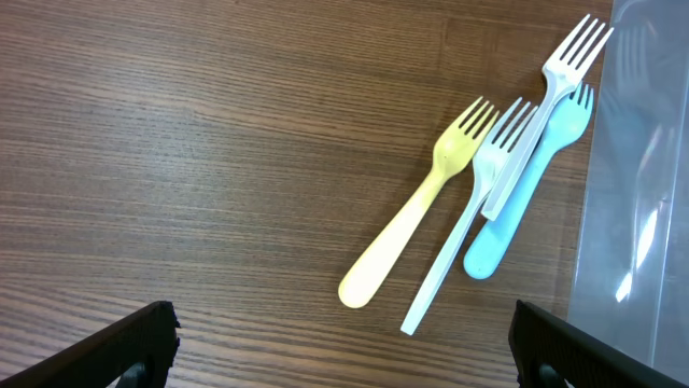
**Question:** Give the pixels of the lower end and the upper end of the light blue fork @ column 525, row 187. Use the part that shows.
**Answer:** column 471, row 276 and column 587, row 85

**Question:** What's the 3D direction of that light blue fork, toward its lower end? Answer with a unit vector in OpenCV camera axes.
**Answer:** (-0.54, 0.84, -0.06)

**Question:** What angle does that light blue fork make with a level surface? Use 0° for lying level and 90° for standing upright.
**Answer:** 2 deg

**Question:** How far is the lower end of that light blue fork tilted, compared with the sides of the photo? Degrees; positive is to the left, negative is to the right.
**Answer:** 31

